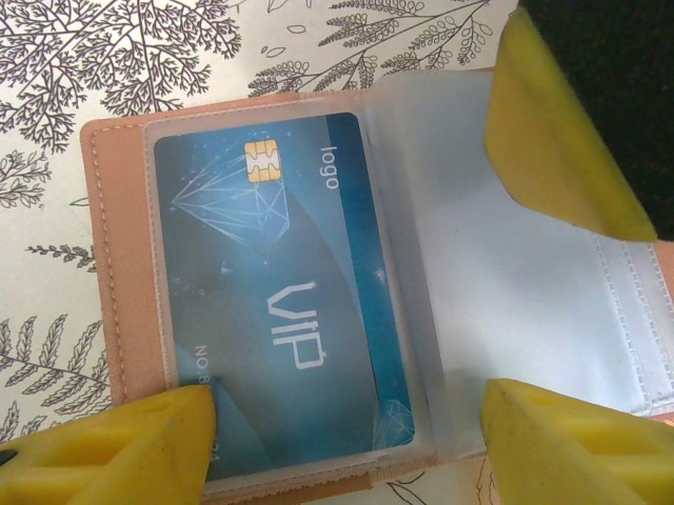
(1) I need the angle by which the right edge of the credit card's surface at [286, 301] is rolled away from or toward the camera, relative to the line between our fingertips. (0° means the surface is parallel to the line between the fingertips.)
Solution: away by 3 degrees
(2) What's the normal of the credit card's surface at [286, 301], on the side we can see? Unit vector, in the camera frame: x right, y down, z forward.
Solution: [0.03, -0.17, -0.99]
